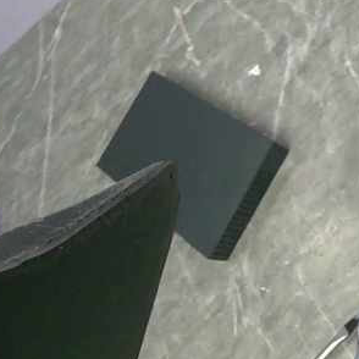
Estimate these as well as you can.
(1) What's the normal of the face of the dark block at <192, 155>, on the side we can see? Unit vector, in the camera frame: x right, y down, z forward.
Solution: x=-0.64, y=-0.22, z=-0.73
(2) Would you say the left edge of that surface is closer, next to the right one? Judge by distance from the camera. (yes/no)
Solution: No.
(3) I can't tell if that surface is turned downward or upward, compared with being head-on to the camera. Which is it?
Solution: Up.
